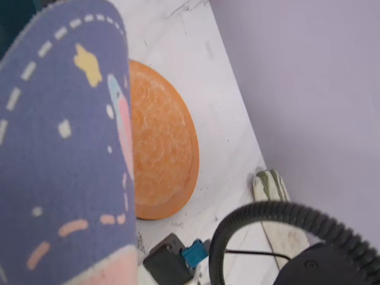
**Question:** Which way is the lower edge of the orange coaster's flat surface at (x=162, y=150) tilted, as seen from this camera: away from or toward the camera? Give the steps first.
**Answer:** Normal (right, down, forward): x=0.69, y=-0.32, z=-0.65
Result: toward the camera

